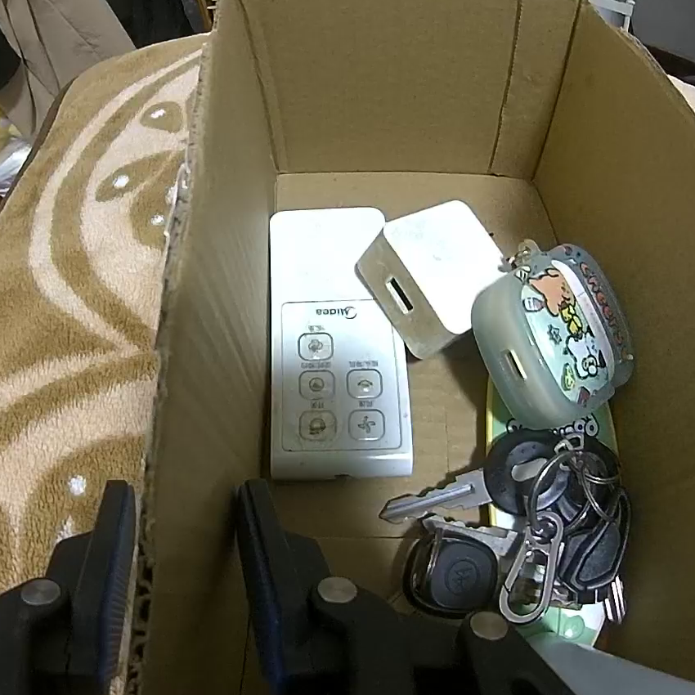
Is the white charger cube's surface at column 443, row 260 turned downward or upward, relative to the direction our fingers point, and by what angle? upward by 37°
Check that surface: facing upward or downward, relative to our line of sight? upward
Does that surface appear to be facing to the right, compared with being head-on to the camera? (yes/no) yes
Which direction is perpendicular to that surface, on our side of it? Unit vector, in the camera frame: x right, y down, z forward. [0.38, -0.40, -0.83]
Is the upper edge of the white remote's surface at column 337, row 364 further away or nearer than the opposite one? further away
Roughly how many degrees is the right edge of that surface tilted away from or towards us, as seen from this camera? away from us by 2°
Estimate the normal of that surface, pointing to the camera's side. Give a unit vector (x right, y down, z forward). [0.05, -0.39, -0.92]
